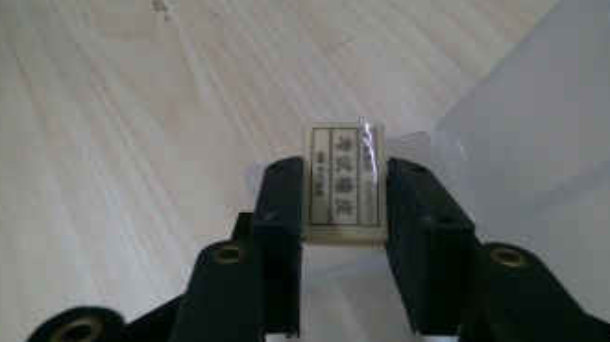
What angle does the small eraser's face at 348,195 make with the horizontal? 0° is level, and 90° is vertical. 9 deg
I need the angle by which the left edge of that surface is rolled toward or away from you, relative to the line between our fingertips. 2 deg away from me
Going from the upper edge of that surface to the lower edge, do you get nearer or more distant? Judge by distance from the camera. Nearer
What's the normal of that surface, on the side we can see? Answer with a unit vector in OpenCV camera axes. [-0.03, -0.26, -0.97]
